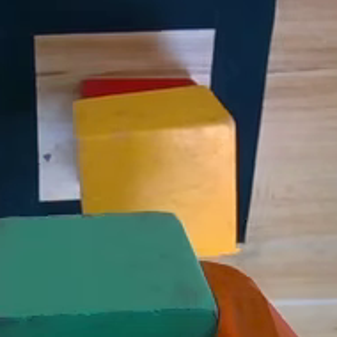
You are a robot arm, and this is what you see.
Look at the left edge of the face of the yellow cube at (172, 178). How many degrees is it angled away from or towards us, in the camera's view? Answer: 9° towards
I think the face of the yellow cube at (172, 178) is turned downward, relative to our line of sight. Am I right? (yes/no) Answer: yes
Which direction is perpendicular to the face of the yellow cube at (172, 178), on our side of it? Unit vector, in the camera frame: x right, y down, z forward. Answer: (0.15, 0.36, -0.92)
